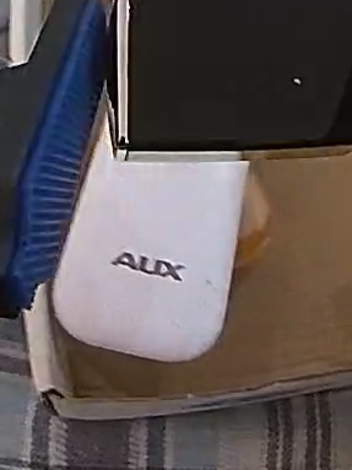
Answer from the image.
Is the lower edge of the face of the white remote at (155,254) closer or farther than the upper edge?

Closer.

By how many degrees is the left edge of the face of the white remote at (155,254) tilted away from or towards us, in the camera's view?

6 deg towards us.

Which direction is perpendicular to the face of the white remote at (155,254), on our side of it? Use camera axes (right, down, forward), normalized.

x=0.12, y=-0.42, z=-0.90

